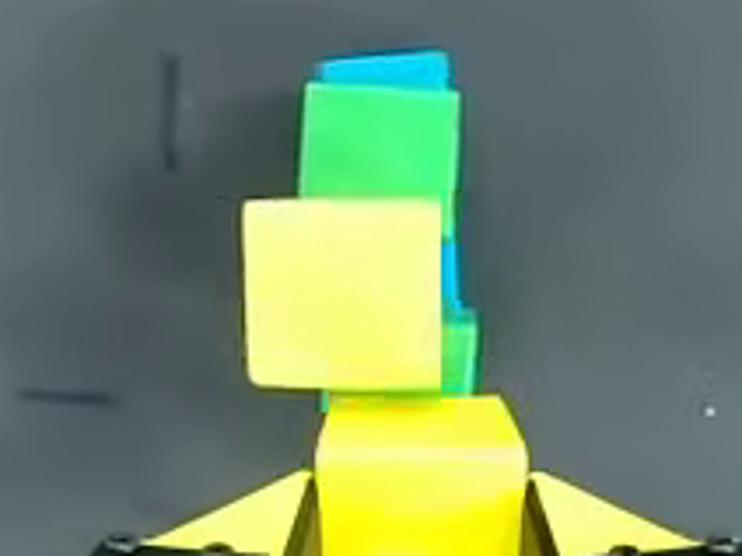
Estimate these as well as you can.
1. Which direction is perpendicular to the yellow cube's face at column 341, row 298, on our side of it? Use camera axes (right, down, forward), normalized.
[-0.09, 0.11, -0.99]
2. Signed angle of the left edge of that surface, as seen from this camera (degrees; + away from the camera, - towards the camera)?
8
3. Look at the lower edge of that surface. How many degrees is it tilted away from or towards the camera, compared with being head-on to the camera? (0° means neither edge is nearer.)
away from the camera by 8 degrees
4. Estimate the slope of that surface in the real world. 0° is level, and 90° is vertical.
1 degree
